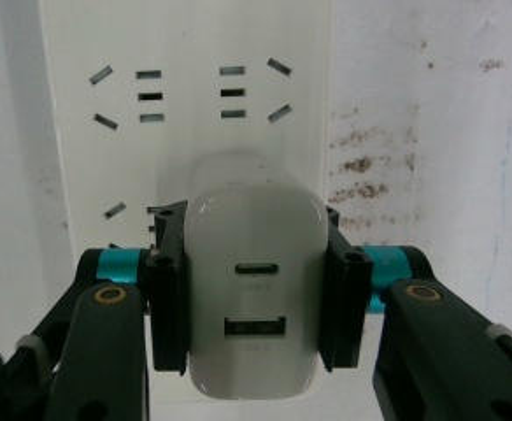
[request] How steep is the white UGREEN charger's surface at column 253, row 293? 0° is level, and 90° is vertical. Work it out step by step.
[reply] Normal (right, down, forward): (0.14, 0.23, -0.96)
Up: (0.14, 0.23, -0.96)
Result: 1 deg
